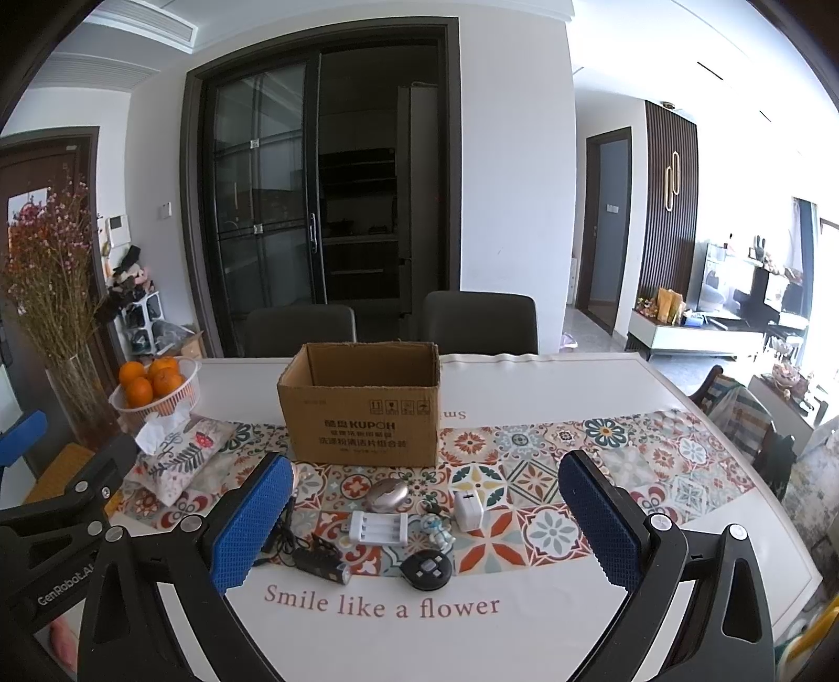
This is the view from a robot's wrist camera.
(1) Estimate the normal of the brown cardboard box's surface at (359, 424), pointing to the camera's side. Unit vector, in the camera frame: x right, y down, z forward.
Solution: x=-0.03, y=0.42, z=-0.91
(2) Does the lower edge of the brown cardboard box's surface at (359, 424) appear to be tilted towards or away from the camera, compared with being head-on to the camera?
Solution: away from the camera
